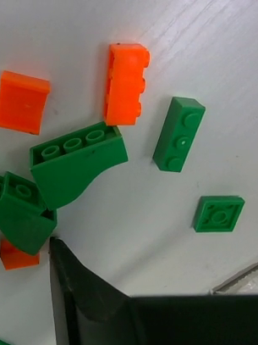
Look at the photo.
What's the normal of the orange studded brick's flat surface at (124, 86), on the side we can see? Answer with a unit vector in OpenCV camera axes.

(0.19, 0.46, -0.87)

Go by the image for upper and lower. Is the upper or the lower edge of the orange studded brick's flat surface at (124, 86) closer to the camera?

the upper edge

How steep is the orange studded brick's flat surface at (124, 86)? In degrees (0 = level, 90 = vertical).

4°

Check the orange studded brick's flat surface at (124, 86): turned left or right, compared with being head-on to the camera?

right

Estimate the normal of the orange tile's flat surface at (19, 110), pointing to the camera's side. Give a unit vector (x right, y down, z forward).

(0.33, 0.27, -0.90)

